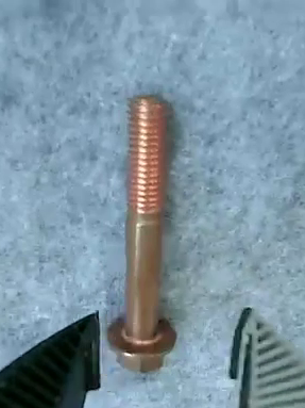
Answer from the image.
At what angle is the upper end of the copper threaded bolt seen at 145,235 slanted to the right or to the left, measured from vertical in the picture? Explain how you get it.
Ends: upper 150,96; lower 139,371
Result: 2 degrees right.
